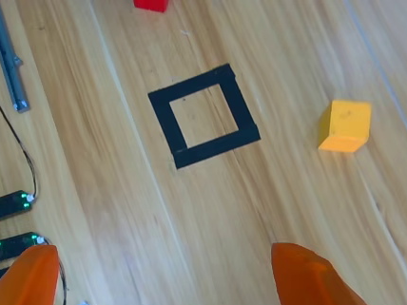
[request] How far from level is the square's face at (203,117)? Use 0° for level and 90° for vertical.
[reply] 0°
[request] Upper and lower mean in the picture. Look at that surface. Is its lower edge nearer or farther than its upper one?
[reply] Nearer
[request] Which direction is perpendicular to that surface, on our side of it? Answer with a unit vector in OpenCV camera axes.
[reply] x=0.03, y=-0.33, z=-0.94
